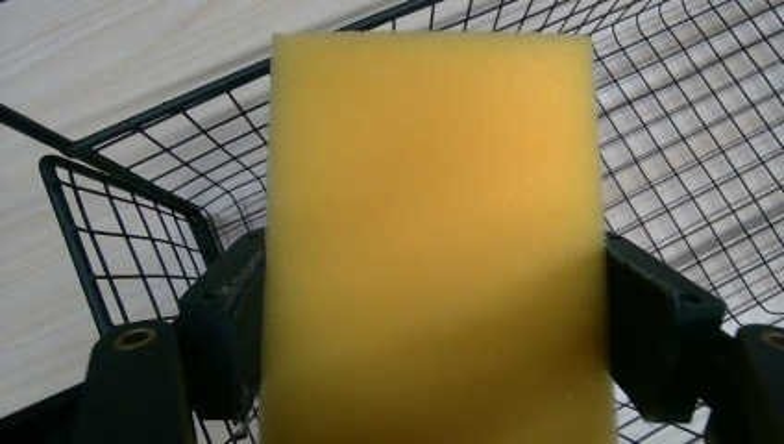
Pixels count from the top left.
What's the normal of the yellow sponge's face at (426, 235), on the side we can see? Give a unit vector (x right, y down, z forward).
[0.03, -0.06, -1.00]
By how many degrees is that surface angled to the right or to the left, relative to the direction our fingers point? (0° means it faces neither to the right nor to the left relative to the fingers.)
2 degrees right.
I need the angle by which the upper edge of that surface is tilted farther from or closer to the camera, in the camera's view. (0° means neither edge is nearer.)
2 degrees farther.
